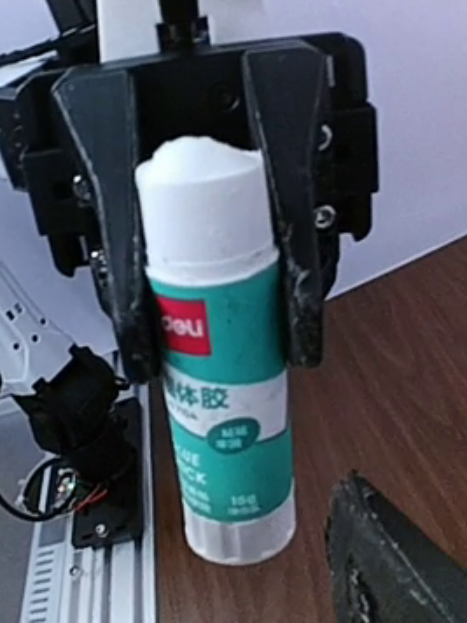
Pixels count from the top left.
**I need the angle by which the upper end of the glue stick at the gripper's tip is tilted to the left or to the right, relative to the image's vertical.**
To the left by 8 degrees.

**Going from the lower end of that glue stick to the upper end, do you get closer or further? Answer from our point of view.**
Closer.

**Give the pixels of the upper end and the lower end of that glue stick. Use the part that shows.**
(190, 137) and (246, 564)

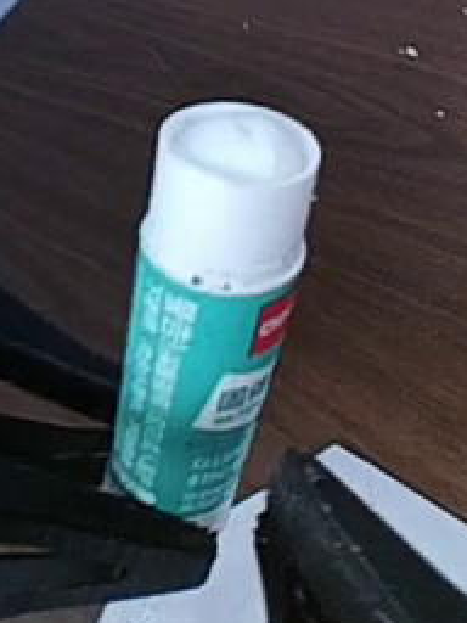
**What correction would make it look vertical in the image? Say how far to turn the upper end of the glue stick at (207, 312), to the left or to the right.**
Turn it to the left by 10 degrees.

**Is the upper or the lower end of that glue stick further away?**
The lower end.

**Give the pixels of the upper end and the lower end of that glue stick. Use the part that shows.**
(241, 103) and (164, 519)

